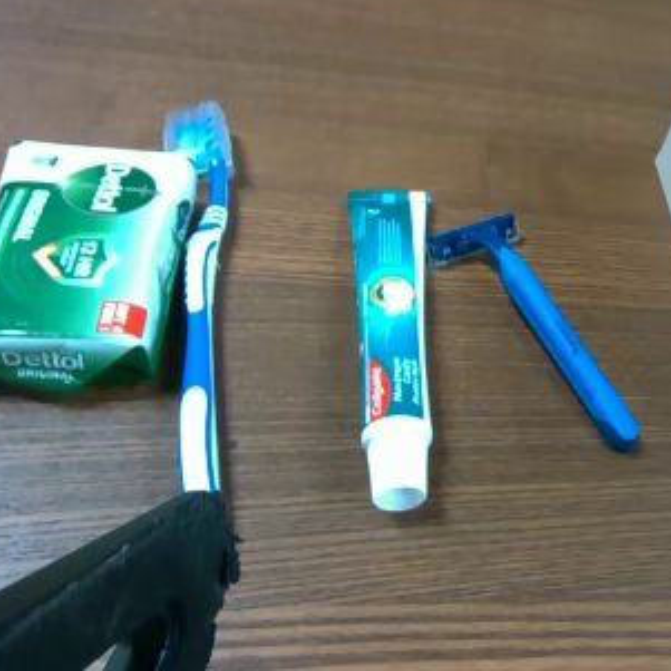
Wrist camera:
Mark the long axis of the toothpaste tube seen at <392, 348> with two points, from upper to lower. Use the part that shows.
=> <390, 190> and <395, 512>
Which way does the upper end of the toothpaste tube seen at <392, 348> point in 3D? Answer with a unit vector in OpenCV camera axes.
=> [0.03, -0.77, 0.64]
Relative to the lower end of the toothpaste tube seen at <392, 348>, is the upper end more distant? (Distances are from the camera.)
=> Yes
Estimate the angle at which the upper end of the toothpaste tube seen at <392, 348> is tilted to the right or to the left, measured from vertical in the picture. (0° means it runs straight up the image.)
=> Left by 1 deg
